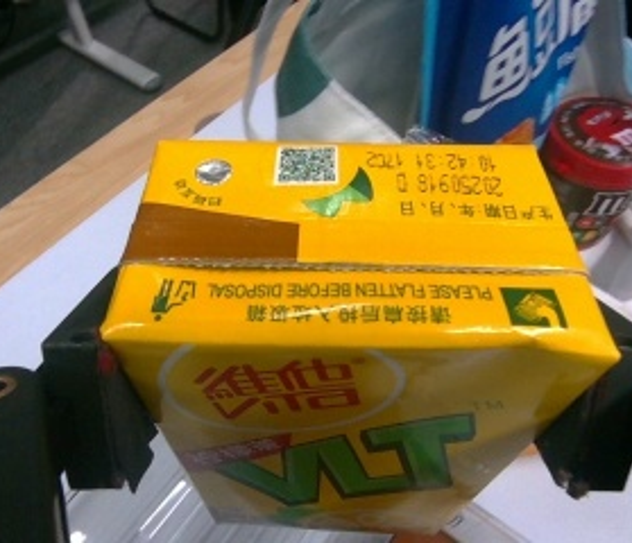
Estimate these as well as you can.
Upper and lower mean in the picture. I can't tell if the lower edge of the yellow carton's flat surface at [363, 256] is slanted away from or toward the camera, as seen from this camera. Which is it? toward
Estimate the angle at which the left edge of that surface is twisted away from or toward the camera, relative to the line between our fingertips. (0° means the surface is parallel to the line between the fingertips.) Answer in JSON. {"direction": "away", "degrees": 2}
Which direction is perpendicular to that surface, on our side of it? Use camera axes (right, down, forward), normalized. [0.02, -0.57, -0.82]
